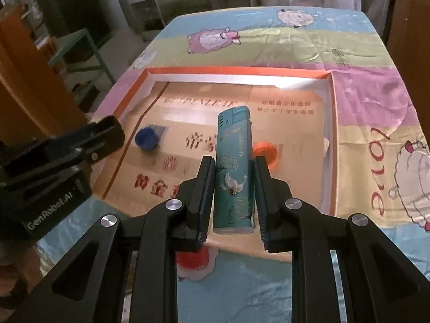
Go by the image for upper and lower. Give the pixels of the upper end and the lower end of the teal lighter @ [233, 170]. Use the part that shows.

[234, 106] and [233, 233]

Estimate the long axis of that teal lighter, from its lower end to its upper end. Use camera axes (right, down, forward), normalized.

x=0.06, y=-0.86, z=0.50

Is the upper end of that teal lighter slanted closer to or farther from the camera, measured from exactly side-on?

farther

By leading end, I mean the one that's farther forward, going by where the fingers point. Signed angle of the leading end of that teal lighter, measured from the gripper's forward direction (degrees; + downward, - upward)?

-30

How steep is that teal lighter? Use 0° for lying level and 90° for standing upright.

1 degree

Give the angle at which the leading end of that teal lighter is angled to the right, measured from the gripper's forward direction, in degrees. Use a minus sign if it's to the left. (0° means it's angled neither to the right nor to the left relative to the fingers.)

0

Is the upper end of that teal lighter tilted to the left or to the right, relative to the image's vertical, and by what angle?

0 degrees

